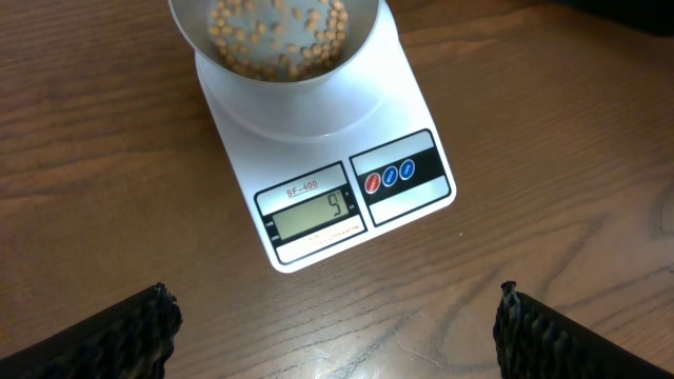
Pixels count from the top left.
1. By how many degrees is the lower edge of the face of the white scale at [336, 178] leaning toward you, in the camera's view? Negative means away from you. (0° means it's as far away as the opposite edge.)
2
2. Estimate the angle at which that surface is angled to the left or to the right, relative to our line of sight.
right by 10 deg
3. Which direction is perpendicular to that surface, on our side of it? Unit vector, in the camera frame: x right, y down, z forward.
x=0.17, y=-0.01, z=-0.99
